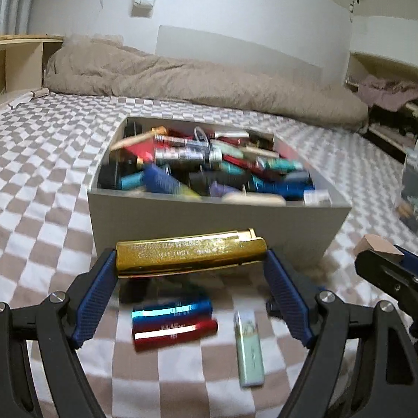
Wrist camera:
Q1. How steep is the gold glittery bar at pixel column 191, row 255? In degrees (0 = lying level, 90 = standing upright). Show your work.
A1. Ends: right column 266, row 244; left column 115, row 260
Axis, left to right (right, down, forward): [0.99, -0.10, 0.13]
Up: [0.20, -0.78, -0.59]
Result: 11°

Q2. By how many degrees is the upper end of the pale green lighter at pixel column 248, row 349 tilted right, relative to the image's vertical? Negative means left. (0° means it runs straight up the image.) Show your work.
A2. Ends: upper column 242, row 309; lower column 254, row 388
Result: -8

